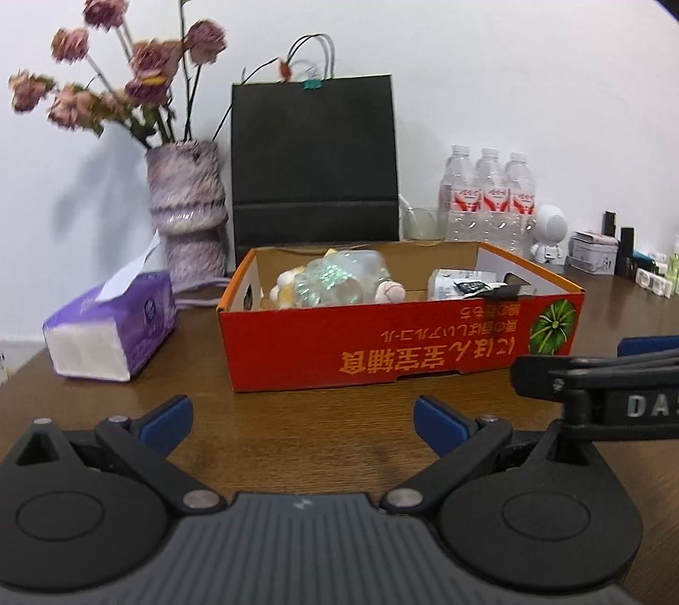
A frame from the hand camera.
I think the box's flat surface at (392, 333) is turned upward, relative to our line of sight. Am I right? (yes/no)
no
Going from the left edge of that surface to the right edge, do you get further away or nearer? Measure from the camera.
further away
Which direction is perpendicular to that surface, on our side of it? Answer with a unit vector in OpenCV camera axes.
[0.12, 0.40, -0.91]
